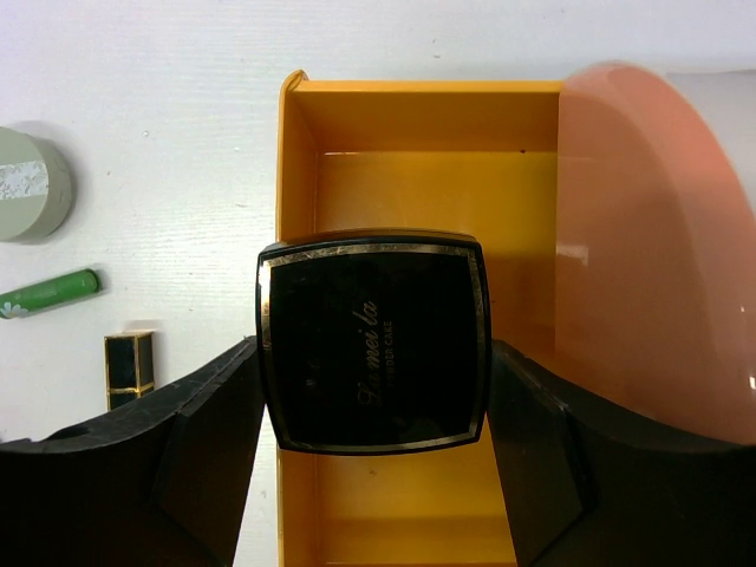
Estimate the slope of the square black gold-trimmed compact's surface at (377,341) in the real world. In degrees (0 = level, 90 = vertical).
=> 9°
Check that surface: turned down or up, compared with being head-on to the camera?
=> down
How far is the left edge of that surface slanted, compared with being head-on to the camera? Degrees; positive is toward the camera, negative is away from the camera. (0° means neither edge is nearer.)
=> 1
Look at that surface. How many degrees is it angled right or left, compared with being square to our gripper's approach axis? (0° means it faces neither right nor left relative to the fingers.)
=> right by 2°
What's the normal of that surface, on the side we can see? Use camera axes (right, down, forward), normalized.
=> (0.02, 0.19, -0.98)
